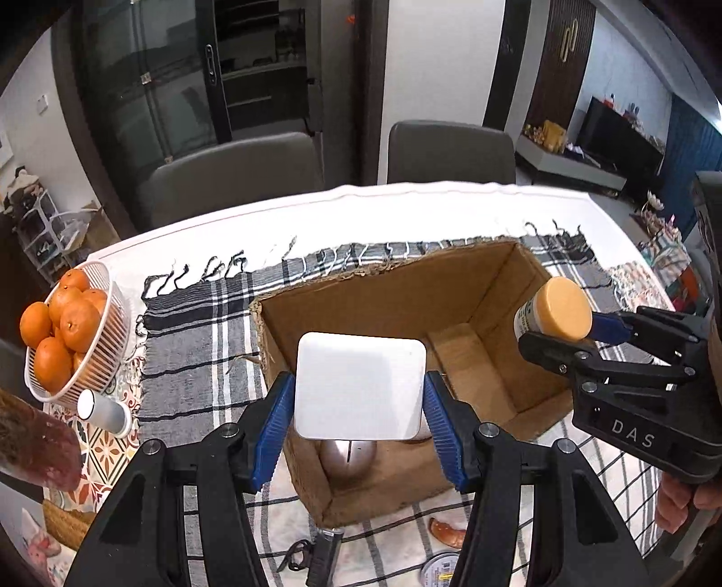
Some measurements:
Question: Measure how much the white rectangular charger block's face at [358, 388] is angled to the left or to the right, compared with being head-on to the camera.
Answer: right by 9°

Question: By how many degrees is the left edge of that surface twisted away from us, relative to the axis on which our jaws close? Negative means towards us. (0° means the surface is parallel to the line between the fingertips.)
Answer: -8

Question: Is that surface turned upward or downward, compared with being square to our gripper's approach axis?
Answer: up

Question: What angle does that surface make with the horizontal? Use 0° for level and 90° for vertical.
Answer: 28°

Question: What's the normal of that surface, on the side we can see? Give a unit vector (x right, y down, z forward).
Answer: [0.16, -0.17, -0.97]

